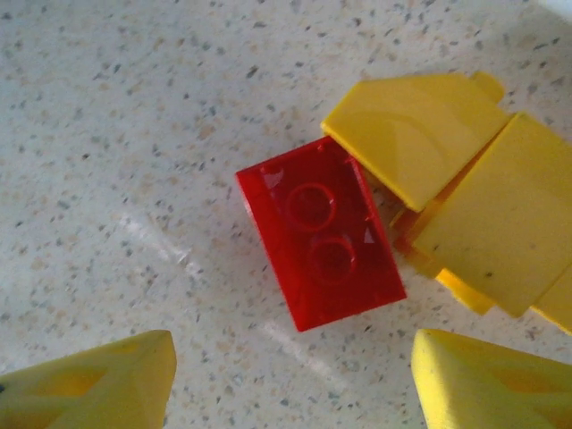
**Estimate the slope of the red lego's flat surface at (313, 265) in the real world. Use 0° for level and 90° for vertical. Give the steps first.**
Normal (right, down, forward): [-0.10, 0.09, -0.99]
Up: [-0.11, 0.13, -0.99]
Result: 3 degrees

